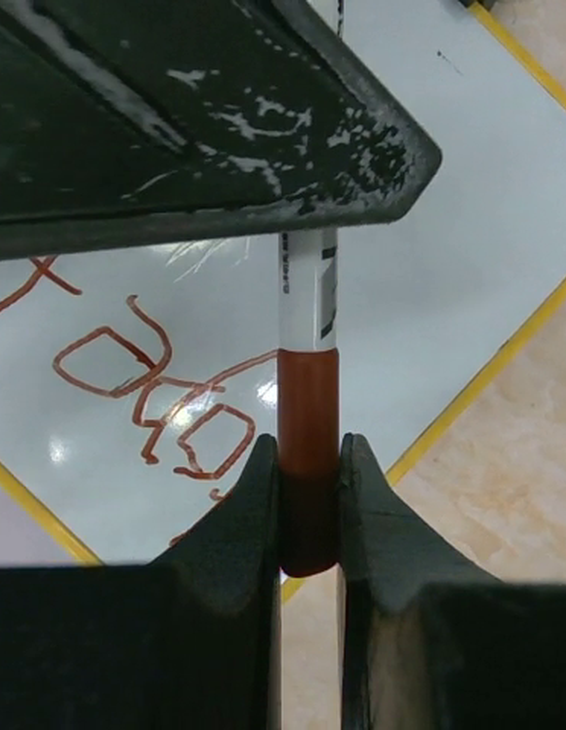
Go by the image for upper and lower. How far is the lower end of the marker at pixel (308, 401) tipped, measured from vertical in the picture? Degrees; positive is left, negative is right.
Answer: 0
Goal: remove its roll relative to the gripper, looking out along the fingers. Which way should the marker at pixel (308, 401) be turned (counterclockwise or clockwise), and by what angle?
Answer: 0 deg
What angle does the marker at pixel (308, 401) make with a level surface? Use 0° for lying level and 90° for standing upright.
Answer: 18 deg
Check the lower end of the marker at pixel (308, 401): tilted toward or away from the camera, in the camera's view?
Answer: Away
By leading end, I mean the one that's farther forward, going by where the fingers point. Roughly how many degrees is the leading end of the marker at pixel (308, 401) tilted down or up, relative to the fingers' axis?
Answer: 51 deg up
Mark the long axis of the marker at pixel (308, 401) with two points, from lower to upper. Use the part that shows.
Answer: (308, 577) and (308, 230)
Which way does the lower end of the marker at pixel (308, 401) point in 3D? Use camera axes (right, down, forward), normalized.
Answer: [0.01, 0.98, 0.19]
